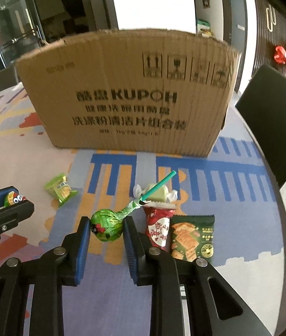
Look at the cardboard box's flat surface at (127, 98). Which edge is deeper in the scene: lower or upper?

Lower.

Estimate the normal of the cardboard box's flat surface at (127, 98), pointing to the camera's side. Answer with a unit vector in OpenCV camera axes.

x=-0.08, y=0.81, z=-0.58

